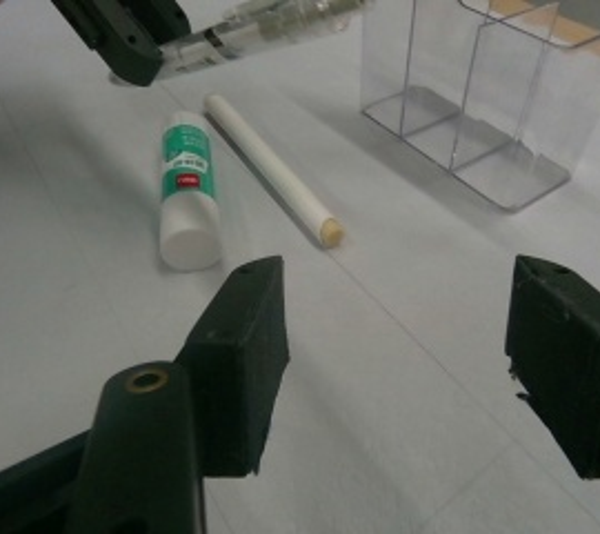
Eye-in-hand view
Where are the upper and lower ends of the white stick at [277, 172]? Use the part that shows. [209, 95] and [339, 243]
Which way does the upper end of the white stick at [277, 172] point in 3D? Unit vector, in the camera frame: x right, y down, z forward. (-0.48, -0.63, 0.61)
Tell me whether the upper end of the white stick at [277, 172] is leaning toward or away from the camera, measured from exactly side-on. Away.
